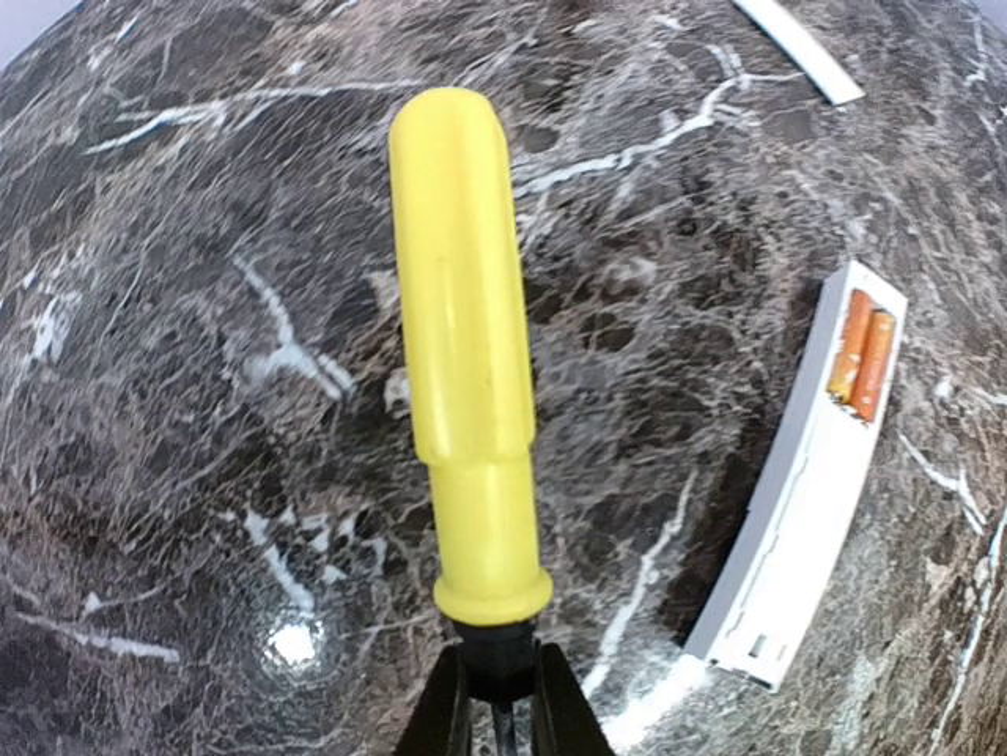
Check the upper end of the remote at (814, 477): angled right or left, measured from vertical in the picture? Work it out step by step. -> Ends: upper (867, 263); lower (729, 680)
Result: right
